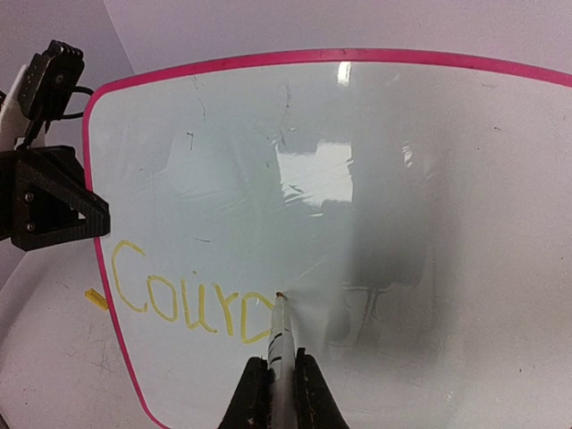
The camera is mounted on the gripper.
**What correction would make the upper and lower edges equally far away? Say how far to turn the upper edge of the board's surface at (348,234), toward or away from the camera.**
turn it 20° away from the camera

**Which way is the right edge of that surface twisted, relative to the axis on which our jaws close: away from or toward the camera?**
toward

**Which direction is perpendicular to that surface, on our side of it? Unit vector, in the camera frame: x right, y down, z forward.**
[-0.26, 0.28, -0.93]

